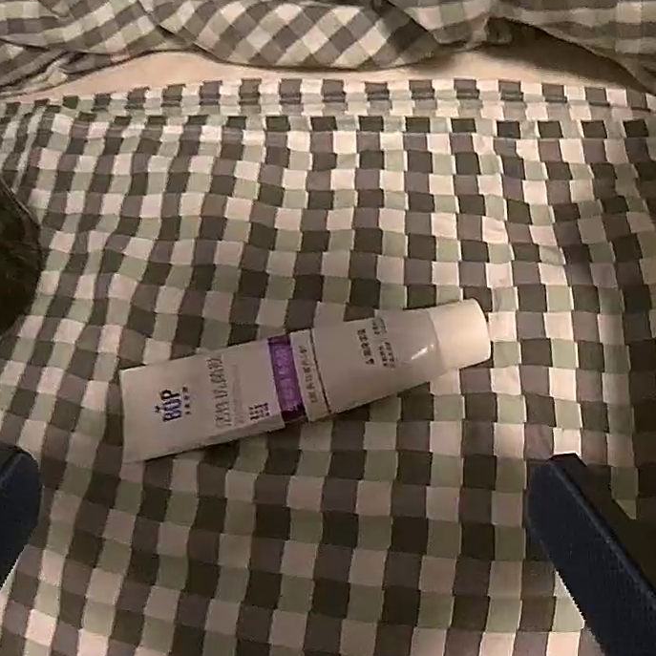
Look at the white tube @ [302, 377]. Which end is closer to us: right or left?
The right end
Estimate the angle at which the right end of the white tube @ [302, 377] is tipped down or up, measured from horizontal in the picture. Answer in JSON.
{"direction": "up", "degrees": 15}
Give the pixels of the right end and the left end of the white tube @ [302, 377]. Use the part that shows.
[488, 325] and [115, 423]
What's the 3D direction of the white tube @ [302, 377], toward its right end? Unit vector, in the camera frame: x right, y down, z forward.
(0.96, -0.27, -0.09)
